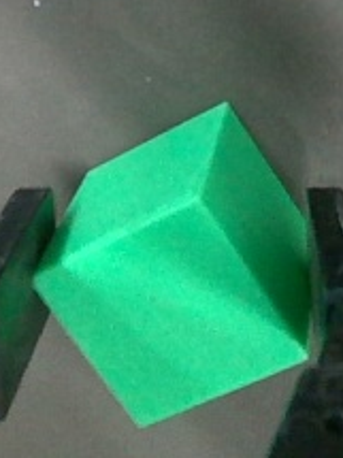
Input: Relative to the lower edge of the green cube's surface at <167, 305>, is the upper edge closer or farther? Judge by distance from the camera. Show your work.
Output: Normal (right, down, forward): (-0.23, 0.53, -0.82)
Result: closer
